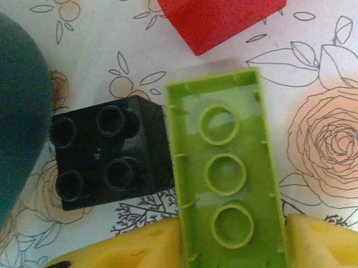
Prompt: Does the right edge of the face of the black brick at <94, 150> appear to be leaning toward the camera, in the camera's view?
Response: yes

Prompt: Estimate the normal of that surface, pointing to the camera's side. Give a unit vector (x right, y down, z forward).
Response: x=-0.27, y=-0.06, z=-0.96

